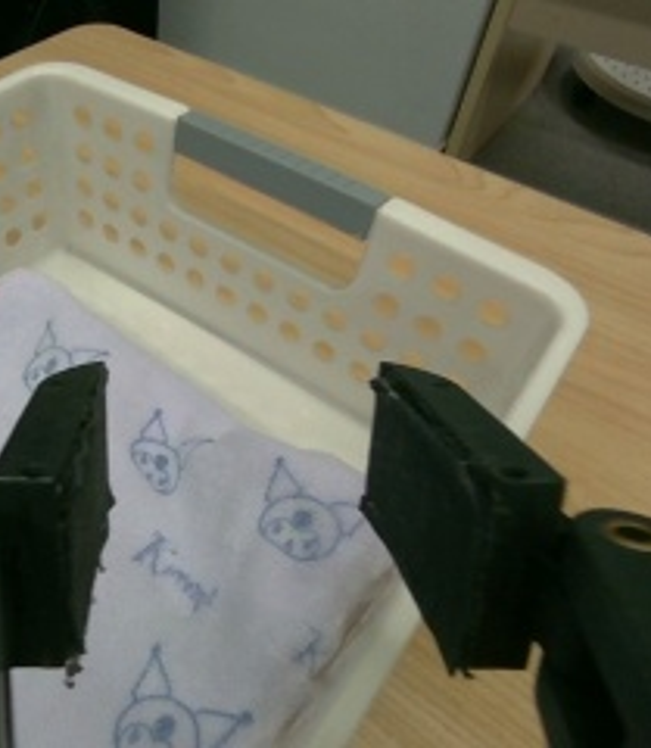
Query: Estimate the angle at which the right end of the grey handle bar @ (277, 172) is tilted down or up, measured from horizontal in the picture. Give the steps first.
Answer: Ends: right (378, 216); left (177, 127)
Result: 24° down
